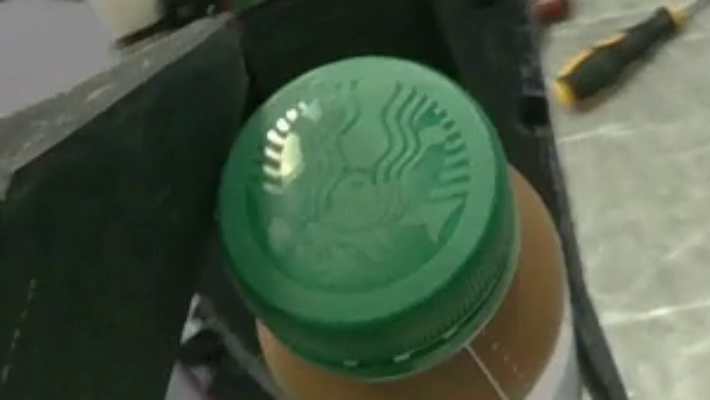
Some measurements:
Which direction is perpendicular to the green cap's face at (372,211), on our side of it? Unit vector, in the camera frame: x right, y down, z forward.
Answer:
[-0.24, -0.25, -0.94]
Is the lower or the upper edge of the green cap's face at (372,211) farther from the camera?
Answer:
Upper
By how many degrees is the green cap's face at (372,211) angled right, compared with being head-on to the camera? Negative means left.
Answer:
-13
